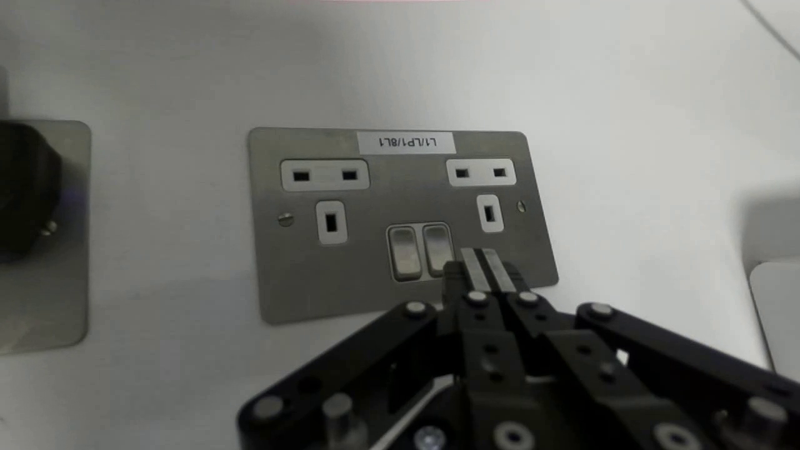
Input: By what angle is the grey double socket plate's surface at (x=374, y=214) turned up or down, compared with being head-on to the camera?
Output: 18 degrees up.
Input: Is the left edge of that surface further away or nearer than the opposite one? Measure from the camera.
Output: Nearer.
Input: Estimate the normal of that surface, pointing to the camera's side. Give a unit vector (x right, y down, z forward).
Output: [0.32, -0.27, -0.91]
